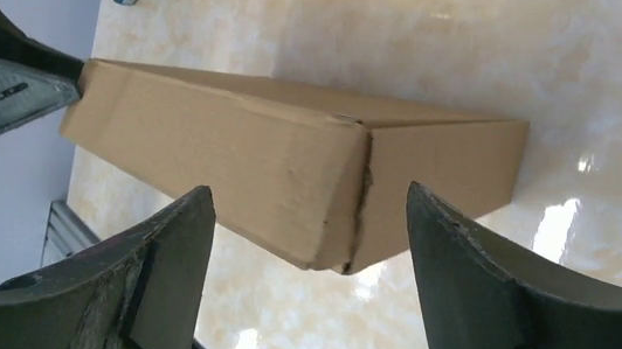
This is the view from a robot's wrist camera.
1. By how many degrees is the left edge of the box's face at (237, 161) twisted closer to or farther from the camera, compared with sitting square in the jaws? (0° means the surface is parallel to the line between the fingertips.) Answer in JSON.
{"direction": "farther", "degrees": 38}
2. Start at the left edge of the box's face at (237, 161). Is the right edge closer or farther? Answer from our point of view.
Closer.
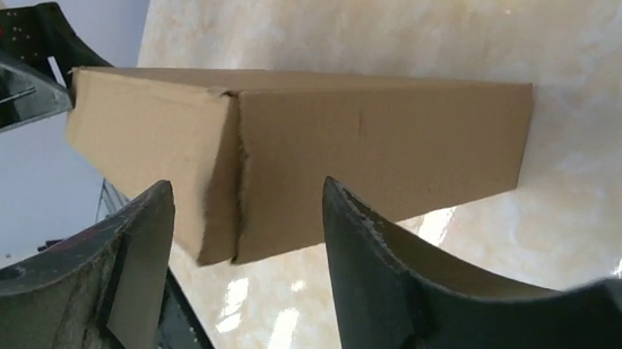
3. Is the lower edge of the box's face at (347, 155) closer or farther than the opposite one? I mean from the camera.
Farther.
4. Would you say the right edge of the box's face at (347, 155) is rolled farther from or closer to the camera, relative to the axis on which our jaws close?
Farther.
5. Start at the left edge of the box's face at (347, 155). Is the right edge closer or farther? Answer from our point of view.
Farther.
